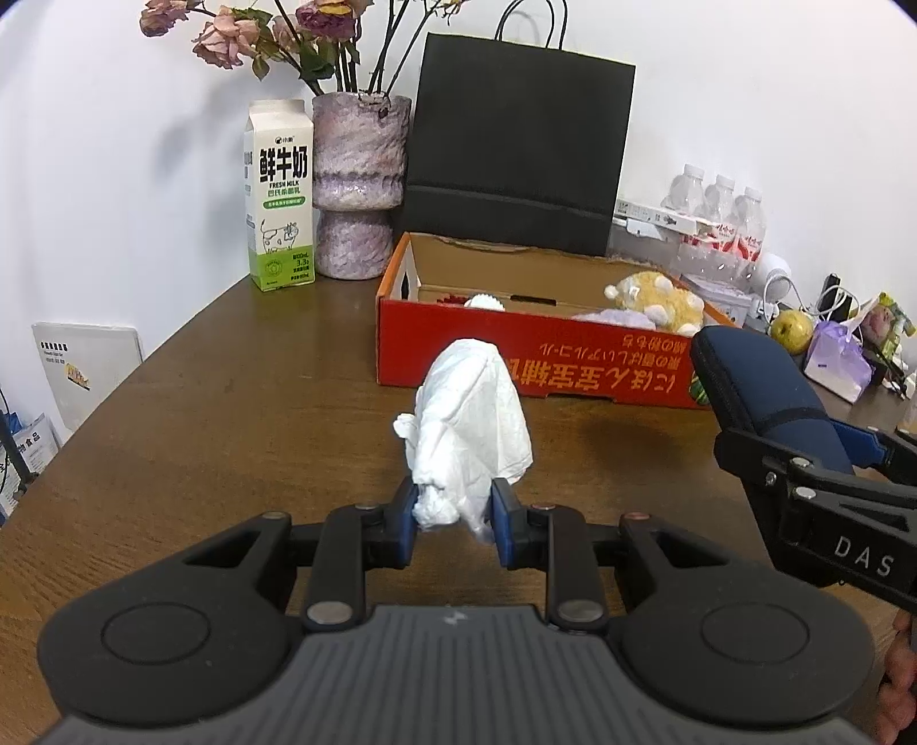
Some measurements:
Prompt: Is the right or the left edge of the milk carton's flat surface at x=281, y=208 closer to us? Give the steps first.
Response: Normal (right, down, forward): (0.59, 0.45, -0.67)
Result: The left edge

